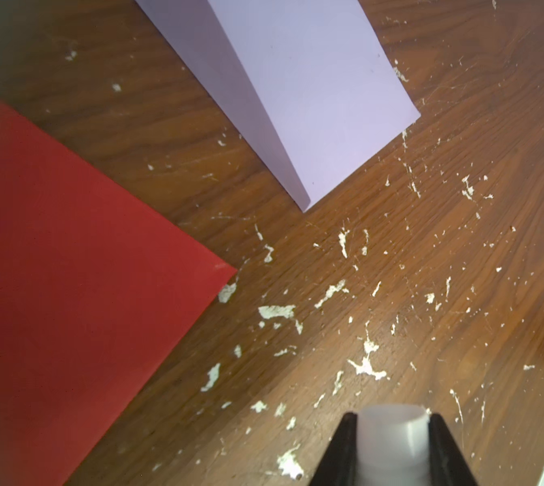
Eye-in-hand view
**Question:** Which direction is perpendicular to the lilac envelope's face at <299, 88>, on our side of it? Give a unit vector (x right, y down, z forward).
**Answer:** x=0.18, y=-0.14, z=-0.97

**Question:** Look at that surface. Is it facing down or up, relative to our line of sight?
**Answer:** Up

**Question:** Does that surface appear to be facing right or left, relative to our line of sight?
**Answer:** Right

